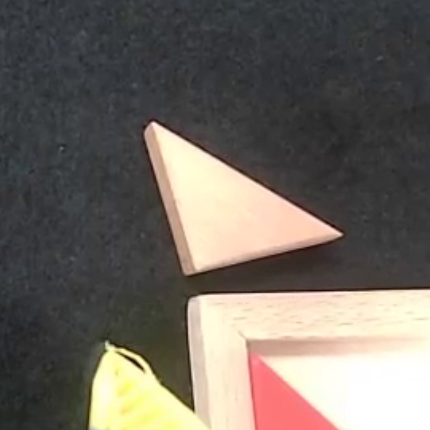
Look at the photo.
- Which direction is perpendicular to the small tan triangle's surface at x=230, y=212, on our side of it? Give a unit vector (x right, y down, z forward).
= [0.33, -0.25, -0.91]
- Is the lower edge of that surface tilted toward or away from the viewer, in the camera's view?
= toward
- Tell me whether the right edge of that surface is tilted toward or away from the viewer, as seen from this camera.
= away
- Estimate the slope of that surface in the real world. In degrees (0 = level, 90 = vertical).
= 2°
